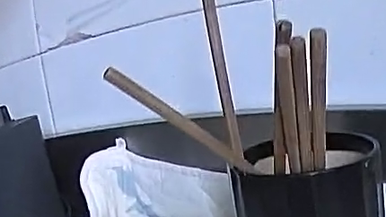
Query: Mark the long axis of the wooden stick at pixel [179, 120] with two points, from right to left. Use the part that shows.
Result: [253, 172] and [105, 70]
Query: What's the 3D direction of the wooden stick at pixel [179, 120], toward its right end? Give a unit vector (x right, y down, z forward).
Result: (0.72, 0.54, 0.44)
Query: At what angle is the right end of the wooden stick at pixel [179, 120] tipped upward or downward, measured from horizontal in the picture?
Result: downward by 35°
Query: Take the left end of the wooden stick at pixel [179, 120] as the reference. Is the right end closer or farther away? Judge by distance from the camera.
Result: farther away
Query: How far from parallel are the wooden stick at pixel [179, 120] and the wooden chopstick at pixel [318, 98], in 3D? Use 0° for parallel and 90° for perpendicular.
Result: 35°
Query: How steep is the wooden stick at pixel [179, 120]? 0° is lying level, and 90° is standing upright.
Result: 46°
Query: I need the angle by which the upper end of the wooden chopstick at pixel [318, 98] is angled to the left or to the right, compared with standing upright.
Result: to the right by 4°
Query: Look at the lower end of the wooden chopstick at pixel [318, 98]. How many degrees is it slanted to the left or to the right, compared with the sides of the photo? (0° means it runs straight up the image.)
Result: to the right by 1°
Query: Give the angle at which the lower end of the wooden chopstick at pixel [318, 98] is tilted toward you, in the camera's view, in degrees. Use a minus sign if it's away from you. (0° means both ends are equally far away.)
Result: -50
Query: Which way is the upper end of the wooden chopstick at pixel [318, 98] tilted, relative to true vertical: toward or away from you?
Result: toward me
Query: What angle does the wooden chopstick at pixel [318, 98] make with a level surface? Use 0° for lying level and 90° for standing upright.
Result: 50°
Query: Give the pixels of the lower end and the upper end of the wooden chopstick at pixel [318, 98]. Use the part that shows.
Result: [320, 169] and [317, 28]
